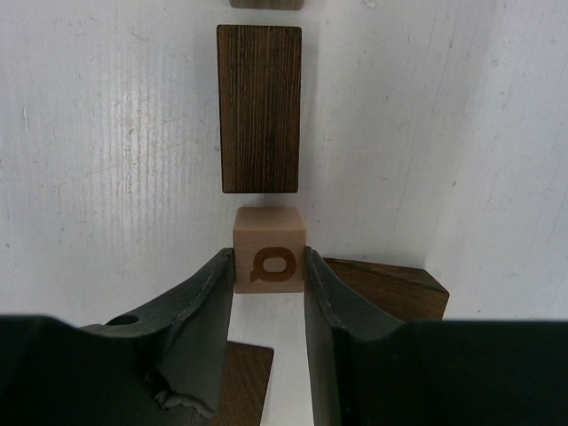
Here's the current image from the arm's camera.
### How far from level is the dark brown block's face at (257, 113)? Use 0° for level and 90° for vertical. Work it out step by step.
Normal (right, down, forward): x=0.06, y=0.28, z=-0.96
Up: x=0.07, y=0.28, z=-0.96
Result: 1°.

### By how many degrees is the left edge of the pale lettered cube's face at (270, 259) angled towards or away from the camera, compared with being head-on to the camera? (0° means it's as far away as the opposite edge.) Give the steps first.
Normal (right, down, forward): x=0.09, y=0.28, z=-0.95
Result: Towards by 3°.

